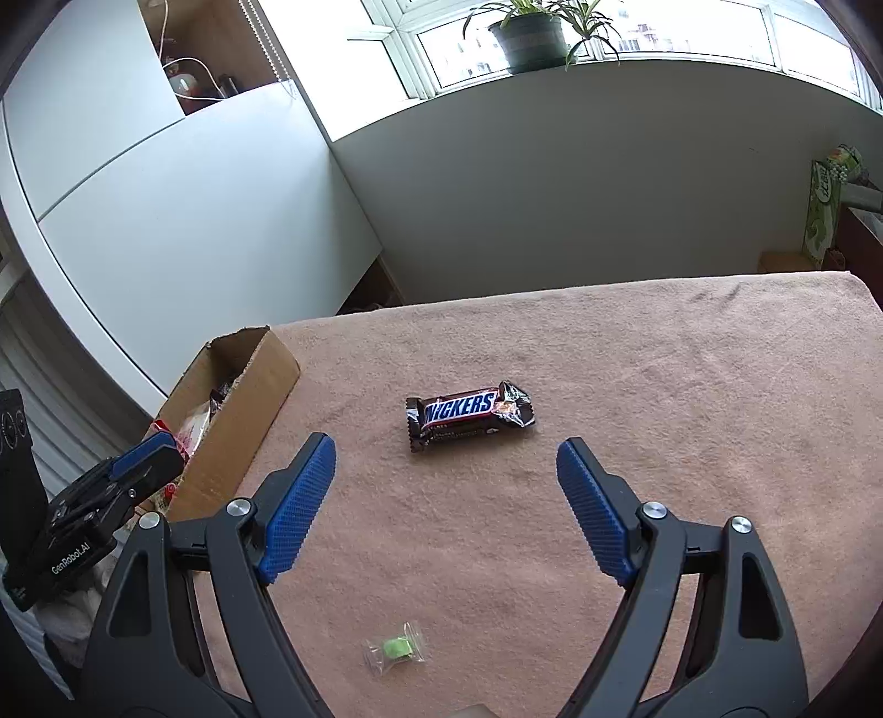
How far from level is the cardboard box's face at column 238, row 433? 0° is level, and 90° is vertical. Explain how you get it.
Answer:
Normal (right, down, forward): (0.94, 0.03, -0.34)
Up: (-0.36, -0.66, -0.66)
Result: 82 deg
